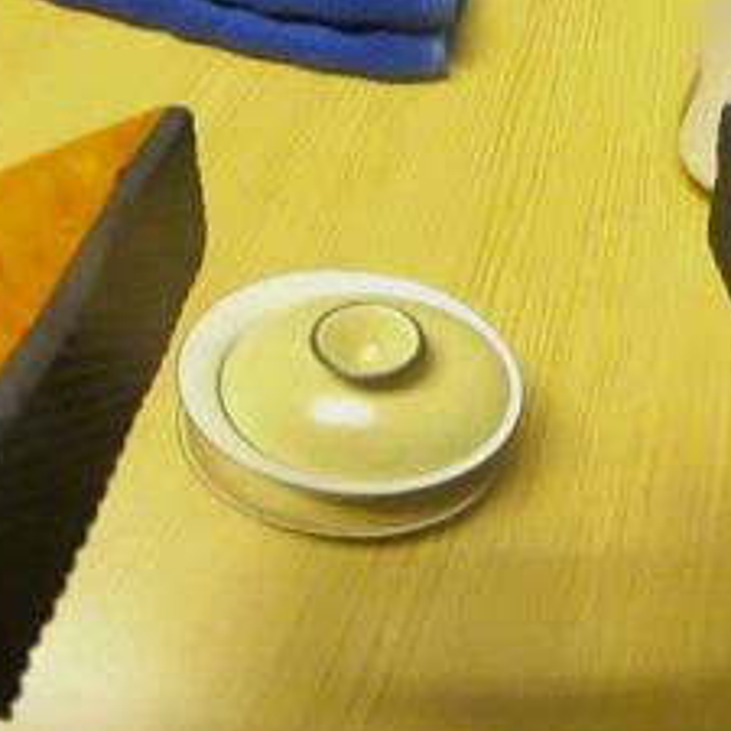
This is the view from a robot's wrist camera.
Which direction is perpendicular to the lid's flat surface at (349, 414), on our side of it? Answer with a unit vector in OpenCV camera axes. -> (0.00, -0.37, -0.93)
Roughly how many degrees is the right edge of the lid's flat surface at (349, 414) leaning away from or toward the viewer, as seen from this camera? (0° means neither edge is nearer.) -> toward by 1 degree
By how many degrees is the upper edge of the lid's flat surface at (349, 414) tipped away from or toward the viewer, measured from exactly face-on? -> away by 18 degrees
